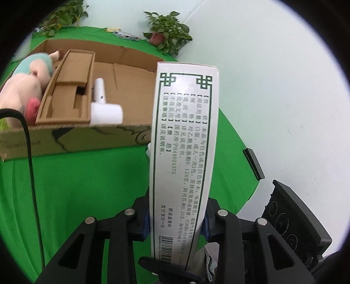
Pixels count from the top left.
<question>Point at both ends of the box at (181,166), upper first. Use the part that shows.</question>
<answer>(187,62) and (172,269)</answer>
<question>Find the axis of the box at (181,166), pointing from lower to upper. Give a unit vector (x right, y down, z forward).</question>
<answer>x=0.06, y=-0.99, z=-0.09</answer>
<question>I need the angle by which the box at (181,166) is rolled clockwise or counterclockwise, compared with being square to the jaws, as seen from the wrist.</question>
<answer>3° CW</answer>
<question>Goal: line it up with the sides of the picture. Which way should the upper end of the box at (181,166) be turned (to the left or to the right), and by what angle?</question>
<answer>turn it 4° left</answer>
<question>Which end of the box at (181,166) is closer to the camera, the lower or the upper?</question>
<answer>upper</answer>
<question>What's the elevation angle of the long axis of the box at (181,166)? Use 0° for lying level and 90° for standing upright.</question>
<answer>39°</answer>
